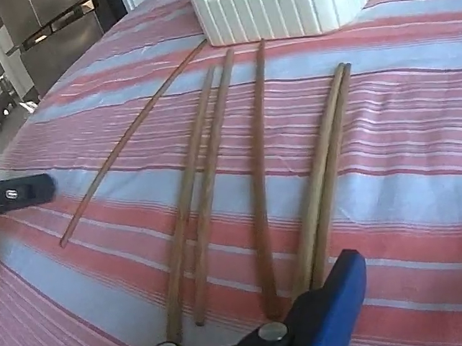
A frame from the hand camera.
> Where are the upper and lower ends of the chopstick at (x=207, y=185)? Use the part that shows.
(x=233, y=48) and (x=202, y=325)
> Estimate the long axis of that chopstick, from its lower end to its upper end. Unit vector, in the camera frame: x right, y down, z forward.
x=0.06, y=-0.71, z=0.70
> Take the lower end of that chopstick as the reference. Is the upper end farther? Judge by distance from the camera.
Yes
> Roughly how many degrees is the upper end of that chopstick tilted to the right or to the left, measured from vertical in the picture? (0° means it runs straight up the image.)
To the right by 6 deg
